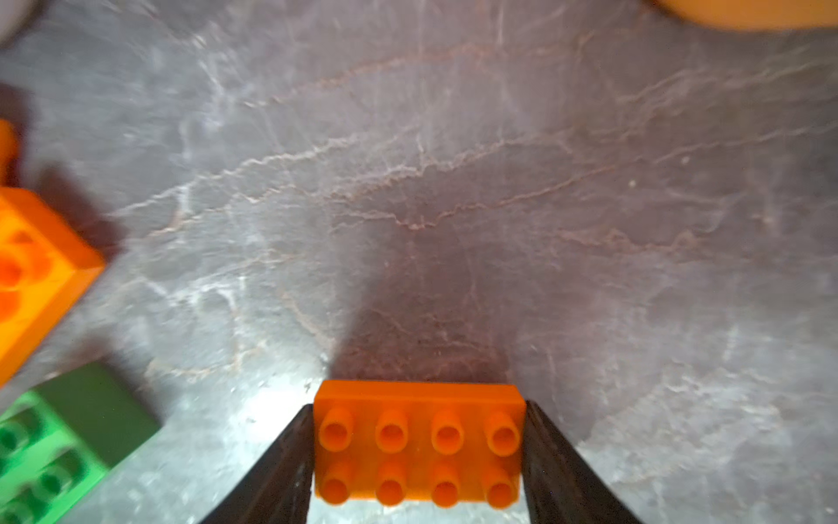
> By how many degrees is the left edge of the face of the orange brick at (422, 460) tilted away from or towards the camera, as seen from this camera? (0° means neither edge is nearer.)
Towards the camera by 1°.
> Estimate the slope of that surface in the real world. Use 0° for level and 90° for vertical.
5°.
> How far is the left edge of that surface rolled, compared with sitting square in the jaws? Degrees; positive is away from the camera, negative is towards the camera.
1
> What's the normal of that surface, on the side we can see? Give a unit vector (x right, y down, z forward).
[0.01, 0.04, -1.00]
